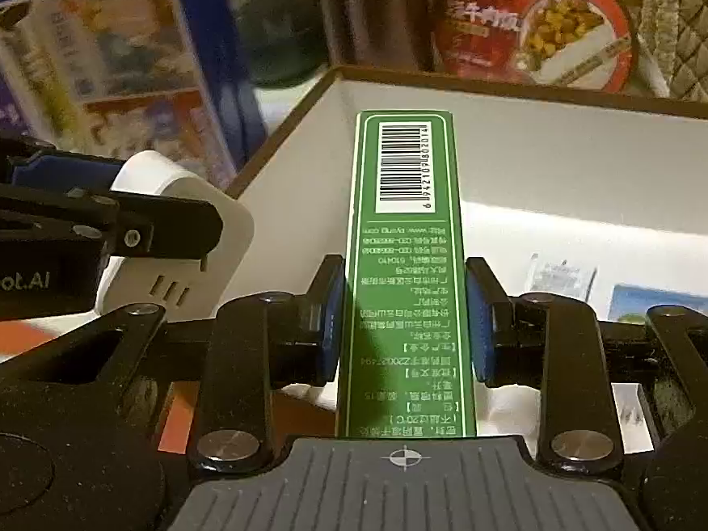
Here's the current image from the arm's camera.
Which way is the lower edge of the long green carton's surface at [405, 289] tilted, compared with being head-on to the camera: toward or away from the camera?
Toward the camera

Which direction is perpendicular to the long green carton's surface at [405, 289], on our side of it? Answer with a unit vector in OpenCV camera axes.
x=-0.10, y=-0.56, z=-0.82

